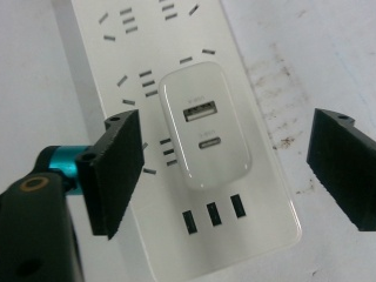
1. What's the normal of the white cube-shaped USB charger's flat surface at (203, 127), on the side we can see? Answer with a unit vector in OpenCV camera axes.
[-0.11, -0.12, -0.99]
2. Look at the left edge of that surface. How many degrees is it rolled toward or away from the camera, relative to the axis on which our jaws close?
Away by 3 deg
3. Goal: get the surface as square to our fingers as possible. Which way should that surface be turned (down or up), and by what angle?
Turn it down by 25 deg
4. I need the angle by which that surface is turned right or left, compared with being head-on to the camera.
Left by 3 deg
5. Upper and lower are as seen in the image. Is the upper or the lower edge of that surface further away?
Upper
